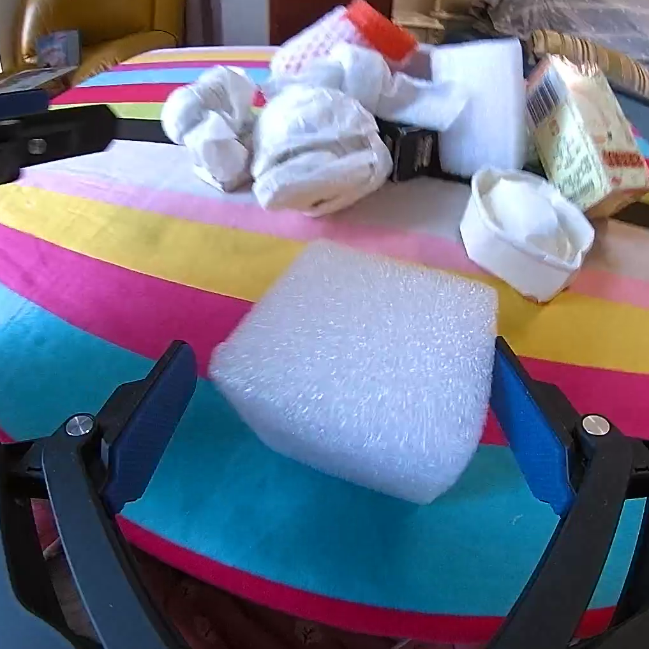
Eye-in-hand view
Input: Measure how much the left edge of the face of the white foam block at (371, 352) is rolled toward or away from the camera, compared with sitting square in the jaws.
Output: 0°
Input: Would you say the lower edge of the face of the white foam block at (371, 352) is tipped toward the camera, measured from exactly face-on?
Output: yes
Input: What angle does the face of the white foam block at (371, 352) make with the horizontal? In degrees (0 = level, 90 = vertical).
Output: 3°
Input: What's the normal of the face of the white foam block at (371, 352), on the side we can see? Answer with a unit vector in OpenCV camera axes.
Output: x=-0.02, y=-0.57, z=-0.82
